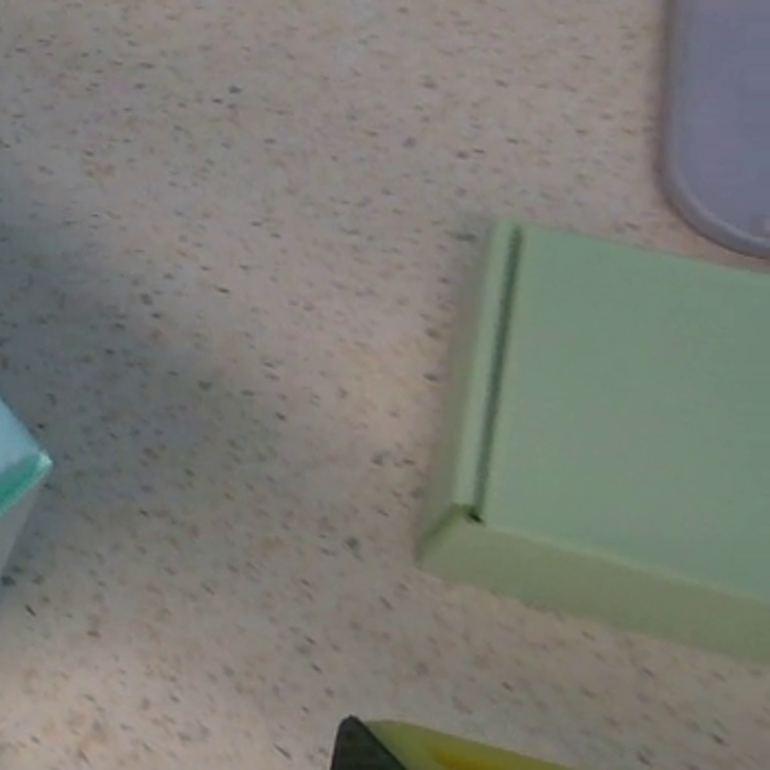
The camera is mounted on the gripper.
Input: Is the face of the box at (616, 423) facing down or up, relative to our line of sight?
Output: Up
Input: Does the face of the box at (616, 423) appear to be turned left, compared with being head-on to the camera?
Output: No
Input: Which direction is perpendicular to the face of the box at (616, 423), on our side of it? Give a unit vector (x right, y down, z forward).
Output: (0.24, -0.44, -0.86)
